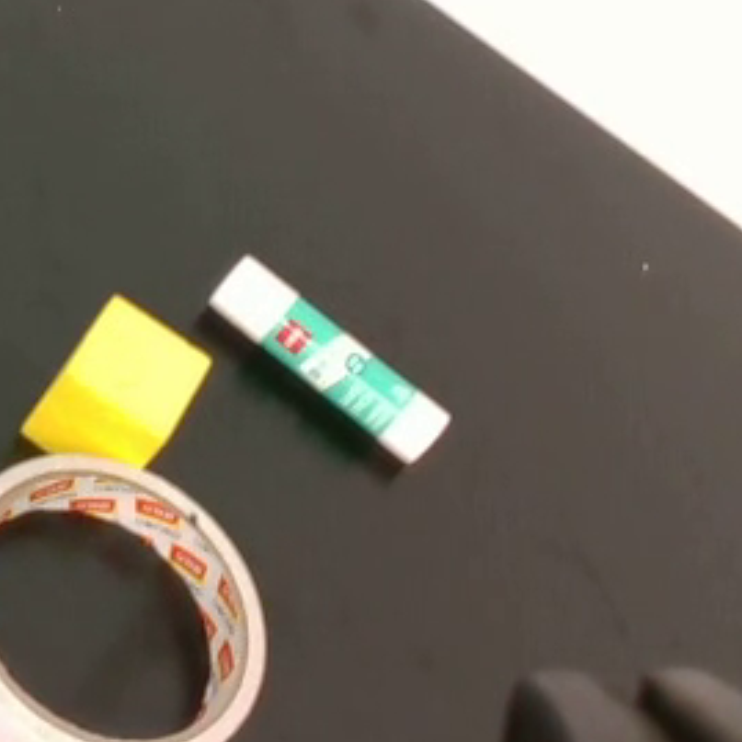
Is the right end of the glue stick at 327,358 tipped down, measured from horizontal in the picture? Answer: Yep.
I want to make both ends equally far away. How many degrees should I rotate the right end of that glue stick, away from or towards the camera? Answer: Turn it 3 degrees towards the camera.
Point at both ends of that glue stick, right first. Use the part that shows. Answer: 432,443 and 227,276
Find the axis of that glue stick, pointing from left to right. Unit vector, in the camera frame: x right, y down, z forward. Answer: [0.76, 0.64, 0.07]
